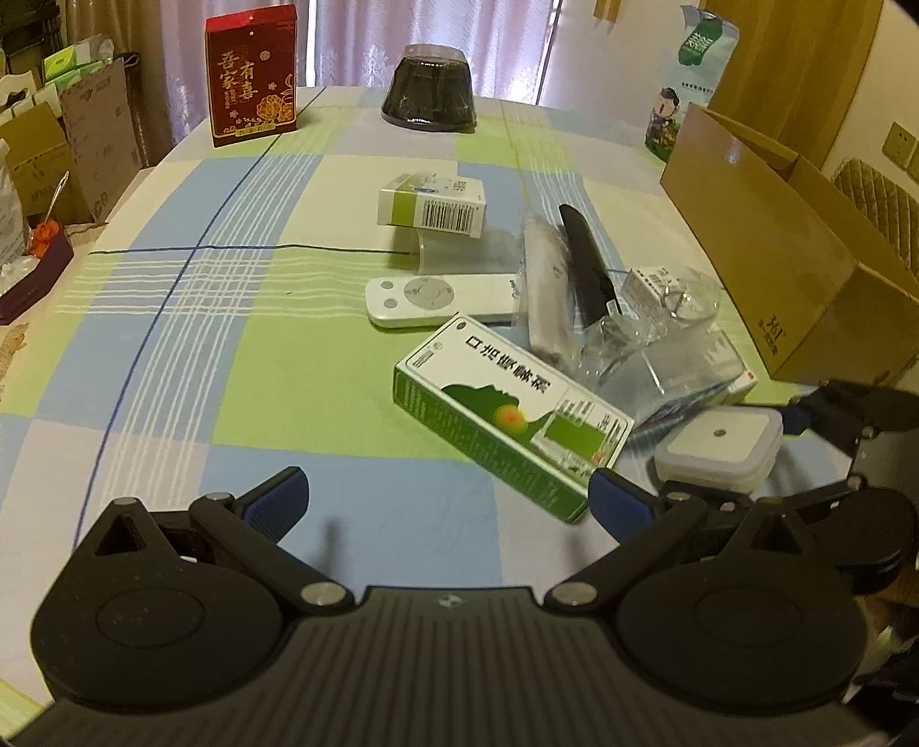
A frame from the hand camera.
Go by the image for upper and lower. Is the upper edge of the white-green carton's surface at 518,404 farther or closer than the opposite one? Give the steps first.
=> Normal (right, down, forward): x=0.14, y=-0.62, z=-0.77
Result: Farther
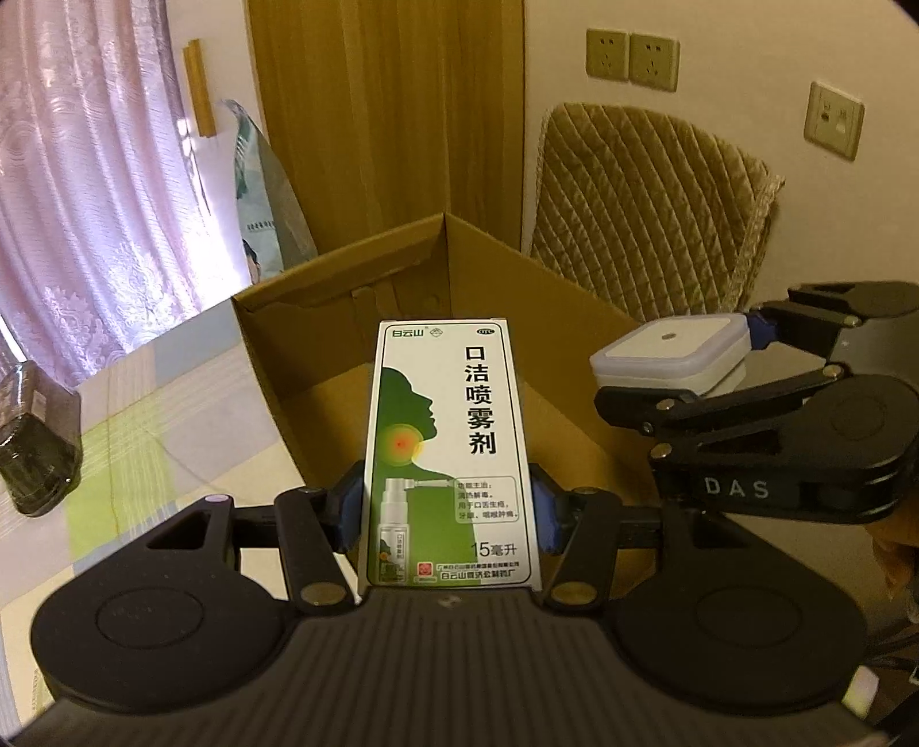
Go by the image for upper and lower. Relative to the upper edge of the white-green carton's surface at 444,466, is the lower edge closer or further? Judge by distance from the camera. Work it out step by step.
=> Normal (right, down, forward): x=0.02, y=-0.63, z=-0.78
Result: Closer
